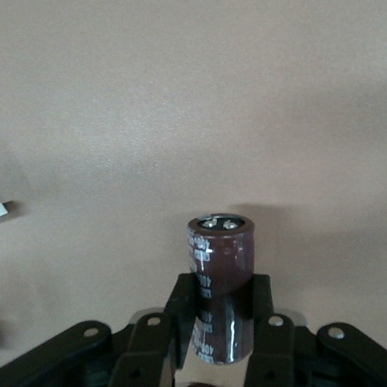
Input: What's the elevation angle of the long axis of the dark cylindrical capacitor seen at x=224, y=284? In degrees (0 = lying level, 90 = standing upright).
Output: 1 degree
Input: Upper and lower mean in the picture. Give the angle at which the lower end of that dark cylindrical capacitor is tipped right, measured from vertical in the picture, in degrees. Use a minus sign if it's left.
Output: -1
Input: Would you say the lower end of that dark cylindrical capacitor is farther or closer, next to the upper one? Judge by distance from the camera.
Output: farther
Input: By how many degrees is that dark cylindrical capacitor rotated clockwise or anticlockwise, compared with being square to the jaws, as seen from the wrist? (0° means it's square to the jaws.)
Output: 3 degrees clockwise
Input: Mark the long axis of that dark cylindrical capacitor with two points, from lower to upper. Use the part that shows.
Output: x=223, y=364 and x=225, y=213
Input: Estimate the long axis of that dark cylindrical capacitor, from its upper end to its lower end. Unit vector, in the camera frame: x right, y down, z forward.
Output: (0.00, 0.98, 0.20)
